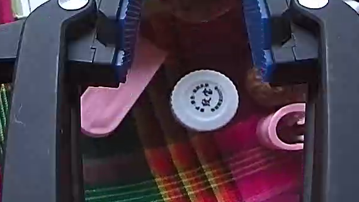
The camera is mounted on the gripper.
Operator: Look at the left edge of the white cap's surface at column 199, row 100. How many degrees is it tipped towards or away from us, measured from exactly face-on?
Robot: 8° towards us
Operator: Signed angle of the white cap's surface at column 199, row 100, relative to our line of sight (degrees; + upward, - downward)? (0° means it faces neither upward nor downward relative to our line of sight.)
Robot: 3
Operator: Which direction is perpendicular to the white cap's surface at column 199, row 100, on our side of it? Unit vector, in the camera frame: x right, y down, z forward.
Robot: [0.09, -0.05, -0.99]
